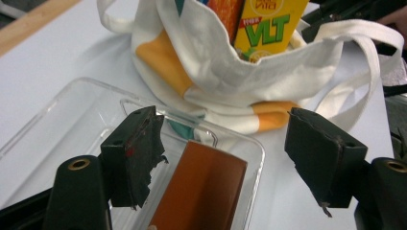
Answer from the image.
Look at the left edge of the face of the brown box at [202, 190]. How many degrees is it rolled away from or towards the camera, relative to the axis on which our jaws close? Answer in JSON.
{"direction": "towards", "degrees": 4}
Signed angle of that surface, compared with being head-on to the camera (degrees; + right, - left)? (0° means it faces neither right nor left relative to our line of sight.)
4
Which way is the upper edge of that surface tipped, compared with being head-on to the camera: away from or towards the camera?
Away.
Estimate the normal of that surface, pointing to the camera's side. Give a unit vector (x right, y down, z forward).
x=0.07, y=-0.55, z=-0.83
